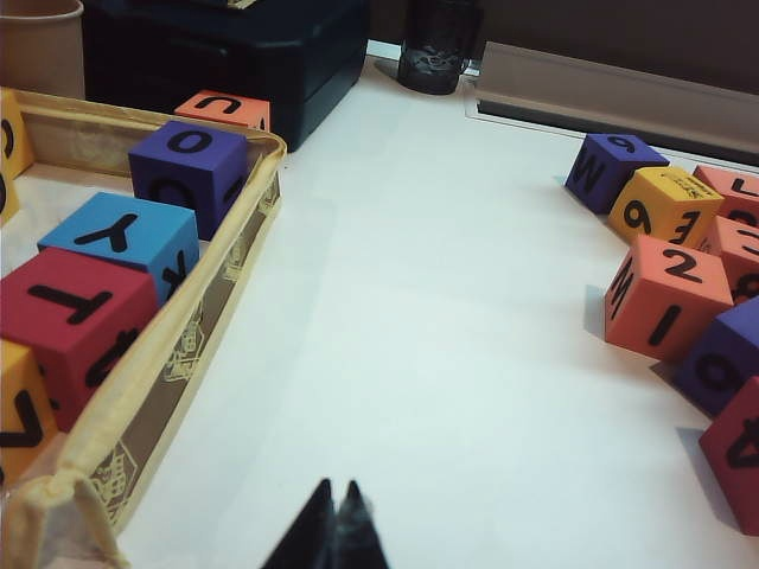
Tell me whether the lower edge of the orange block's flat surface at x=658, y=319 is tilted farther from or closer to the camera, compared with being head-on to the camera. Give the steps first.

Normal (right, down, forward): [-0.38, 0.56, -0.74]
Result: Farther from the camera

